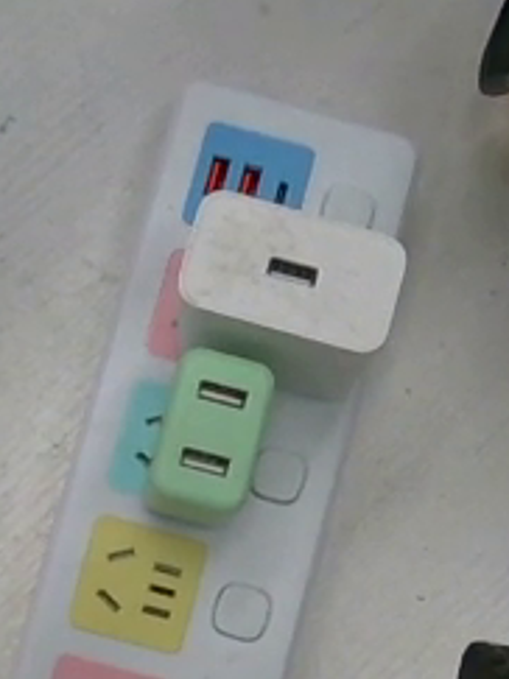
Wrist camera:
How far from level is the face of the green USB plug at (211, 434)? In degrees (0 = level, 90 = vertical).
1°
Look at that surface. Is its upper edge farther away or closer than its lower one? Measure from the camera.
farther away
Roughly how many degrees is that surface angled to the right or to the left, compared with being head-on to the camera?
to the right by 5°
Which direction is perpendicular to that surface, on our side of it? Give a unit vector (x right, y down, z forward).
(0.12, -0.25, -0.96)
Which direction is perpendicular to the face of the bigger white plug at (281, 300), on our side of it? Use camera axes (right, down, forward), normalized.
(0.08, -0.28, -0.96)
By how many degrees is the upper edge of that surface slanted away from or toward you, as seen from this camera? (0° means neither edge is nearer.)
away from me by 18°
